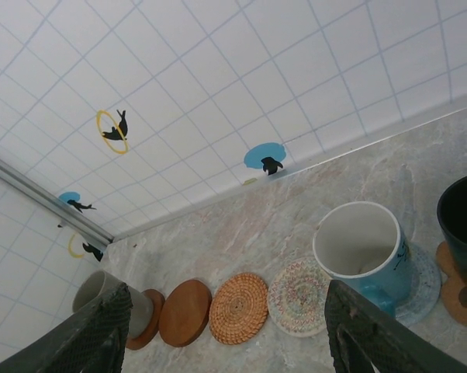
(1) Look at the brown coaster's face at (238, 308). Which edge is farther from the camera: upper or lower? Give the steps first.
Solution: Normal (right, down, forward): [-0.57, -0.62, -0.54]
Result: Upper
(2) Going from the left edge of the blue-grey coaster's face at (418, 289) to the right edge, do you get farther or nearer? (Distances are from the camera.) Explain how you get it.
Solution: Normal (right, down, forward): [-0.58, -0.59, -0.56]
Result: Nearer
